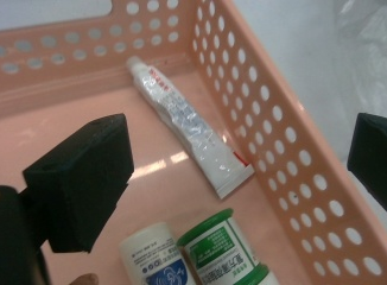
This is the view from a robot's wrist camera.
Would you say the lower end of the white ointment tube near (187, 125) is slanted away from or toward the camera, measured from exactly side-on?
Toward.
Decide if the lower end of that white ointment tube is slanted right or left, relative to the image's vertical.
Right.
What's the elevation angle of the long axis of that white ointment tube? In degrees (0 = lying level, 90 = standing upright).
4 deg.
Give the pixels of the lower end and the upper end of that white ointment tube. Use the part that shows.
(237, 186) and (132, 57)
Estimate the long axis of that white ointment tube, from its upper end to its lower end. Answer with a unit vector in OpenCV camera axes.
x=0.62, y=0.76, z=-0.21
